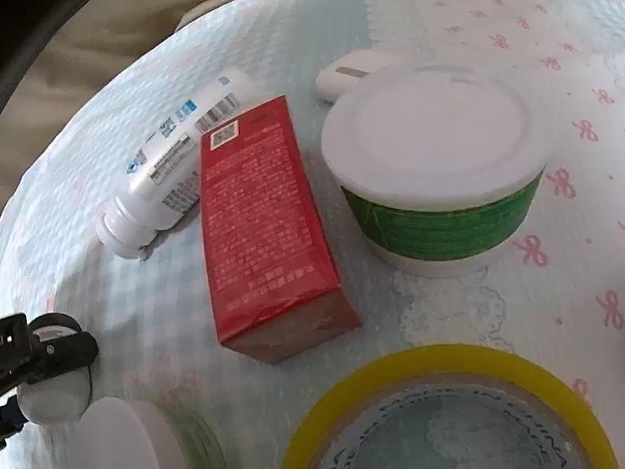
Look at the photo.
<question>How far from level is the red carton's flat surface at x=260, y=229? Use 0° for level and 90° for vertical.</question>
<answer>3°</answer>
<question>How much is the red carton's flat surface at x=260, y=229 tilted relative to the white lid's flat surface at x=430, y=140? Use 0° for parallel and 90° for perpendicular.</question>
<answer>7°</answer>
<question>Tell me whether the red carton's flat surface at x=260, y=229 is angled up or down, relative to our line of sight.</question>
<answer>Up</answer>
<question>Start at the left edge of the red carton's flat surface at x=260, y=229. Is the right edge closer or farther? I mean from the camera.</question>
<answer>Closer</answer>
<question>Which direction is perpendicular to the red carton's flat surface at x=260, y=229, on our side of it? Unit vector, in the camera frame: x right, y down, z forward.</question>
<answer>[-0.33, -0.51, -0.79]</answer>
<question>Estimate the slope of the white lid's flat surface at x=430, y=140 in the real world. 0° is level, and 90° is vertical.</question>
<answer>5°</answer>
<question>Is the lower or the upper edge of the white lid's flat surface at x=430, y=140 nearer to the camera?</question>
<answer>The lower edge</answer>
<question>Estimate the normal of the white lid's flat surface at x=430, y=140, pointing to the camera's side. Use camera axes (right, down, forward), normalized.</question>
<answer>[-0.36, -0.41, -0.84]</answer>
